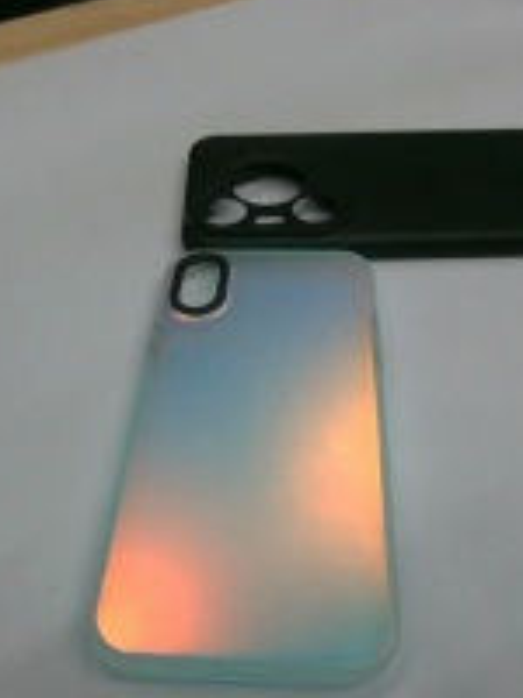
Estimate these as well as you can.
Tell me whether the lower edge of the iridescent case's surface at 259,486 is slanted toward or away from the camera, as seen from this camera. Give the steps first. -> Normal (right, down, forward): (0.00, -0.65, -0.76)
Result: toward the camera
